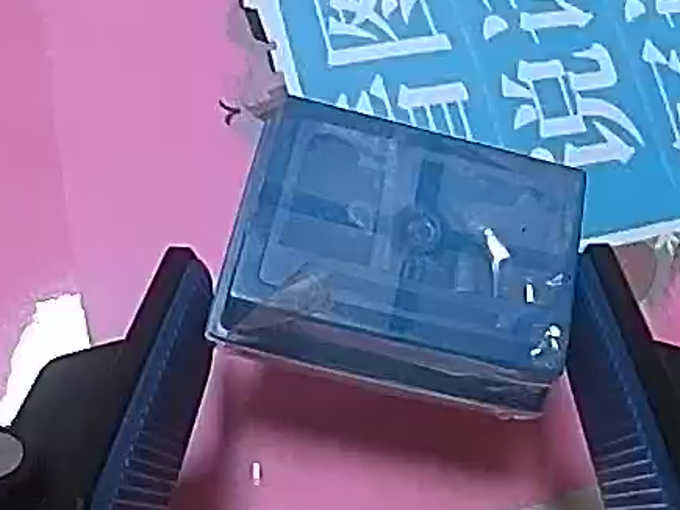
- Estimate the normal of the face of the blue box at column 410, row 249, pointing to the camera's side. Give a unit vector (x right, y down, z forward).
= x=0.08, y=-0.36, z=-0.93
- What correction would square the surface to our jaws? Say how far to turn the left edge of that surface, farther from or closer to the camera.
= Turn it 6 degrees farther from the camera
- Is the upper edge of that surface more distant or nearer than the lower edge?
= More distant
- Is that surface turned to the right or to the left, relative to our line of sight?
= Right
